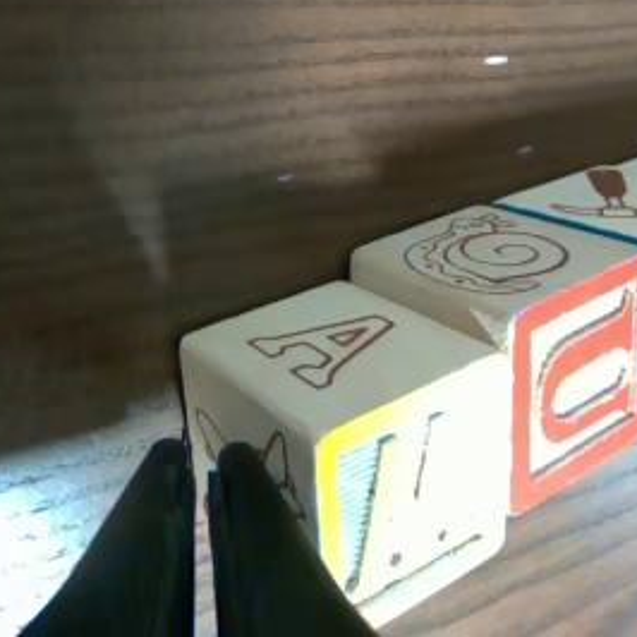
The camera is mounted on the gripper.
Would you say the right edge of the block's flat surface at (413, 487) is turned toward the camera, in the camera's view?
No.
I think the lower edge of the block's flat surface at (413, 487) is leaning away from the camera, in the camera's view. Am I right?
Yes.
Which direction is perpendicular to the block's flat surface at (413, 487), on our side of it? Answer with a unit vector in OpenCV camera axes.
(0.58, 0.29, -0.76)
